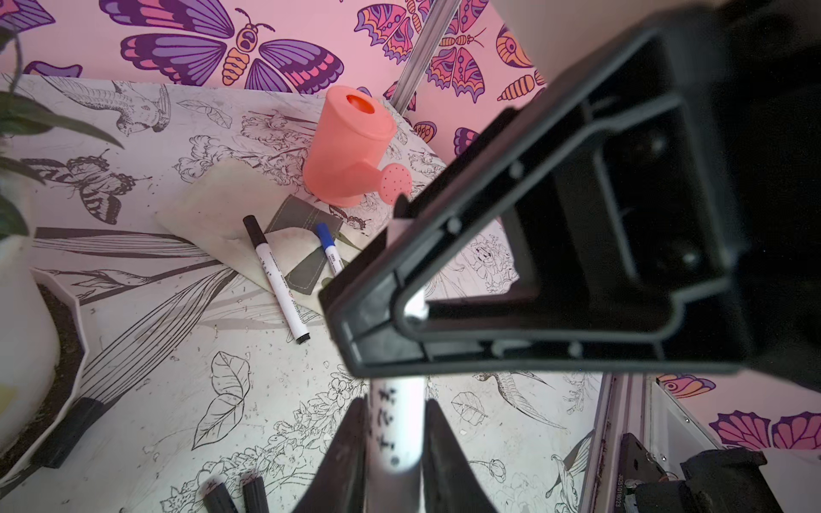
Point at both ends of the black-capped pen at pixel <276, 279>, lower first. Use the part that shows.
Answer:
<303, 342> and <247, 215>
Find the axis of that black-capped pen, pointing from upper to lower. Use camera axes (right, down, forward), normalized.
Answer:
x=0.51, y=0.84, z=-0.19
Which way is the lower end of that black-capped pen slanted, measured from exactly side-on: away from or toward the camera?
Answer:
Toward.
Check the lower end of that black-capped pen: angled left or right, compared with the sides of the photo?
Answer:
Right.
